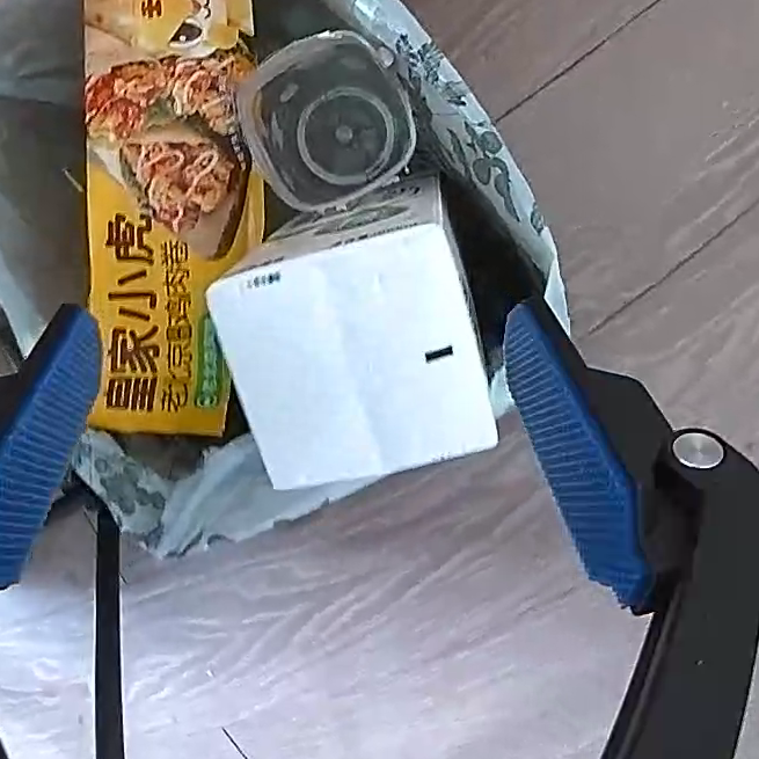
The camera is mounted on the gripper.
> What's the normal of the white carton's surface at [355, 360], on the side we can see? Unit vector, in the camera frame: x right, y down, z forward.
(-0.05, 0.35, -0.94)
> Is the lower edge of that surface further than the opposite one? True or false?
True
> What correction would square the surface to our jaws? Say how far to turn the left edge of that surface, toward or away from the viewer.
Turn it toward the viewer by 9°
